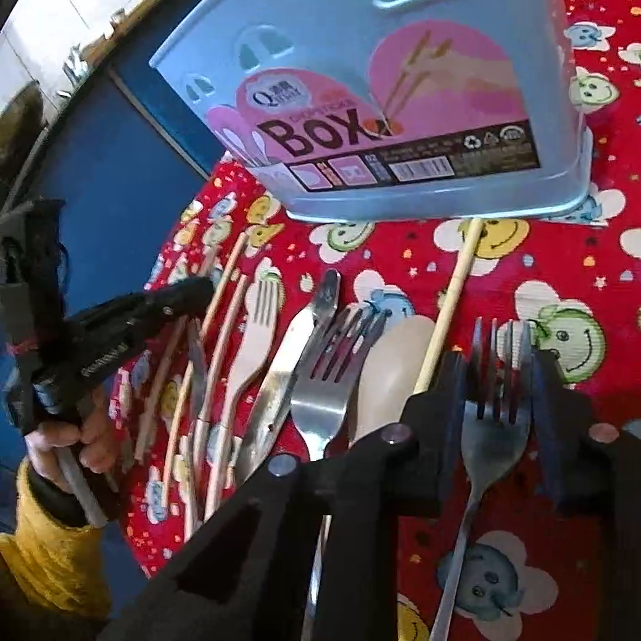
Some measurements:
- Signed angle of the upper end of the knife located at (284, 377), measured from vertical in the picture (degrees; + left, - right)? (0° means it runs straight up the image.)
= -25
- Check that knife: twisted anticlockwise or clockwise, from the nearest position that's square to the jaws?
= Clockwise
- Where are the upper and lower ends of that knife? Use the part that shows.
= (338, 272) and (239, 485)
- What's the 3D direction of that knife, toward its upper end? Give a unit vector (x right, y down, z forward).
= (0.48, -0.87, -0.03)
